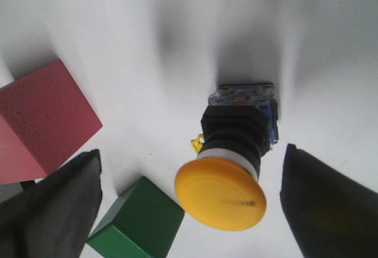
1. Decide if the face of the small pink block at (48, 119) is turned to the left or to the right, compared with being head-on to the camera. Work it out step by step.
Normal (right, down, forward): x=0.85, y=-0.13, z=-0.51
Result: To the right
